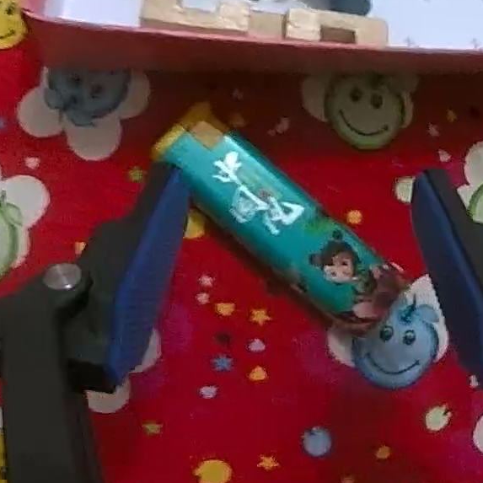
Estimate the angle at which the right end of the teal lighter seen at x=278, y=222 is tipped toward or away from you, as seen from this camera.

1 deg away from me.

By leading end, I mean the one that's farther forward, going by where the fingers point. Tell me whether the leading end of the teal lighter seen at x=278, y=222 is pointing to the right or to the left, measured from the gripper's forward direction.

To the left.

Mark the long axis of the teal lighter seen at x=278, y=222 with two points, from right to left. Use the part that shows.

x=386, y=314 and x=175, y=124

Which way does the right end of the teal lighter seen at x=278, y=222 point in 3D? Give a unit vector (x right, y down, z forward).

(0.73, 0.69, 0.00)

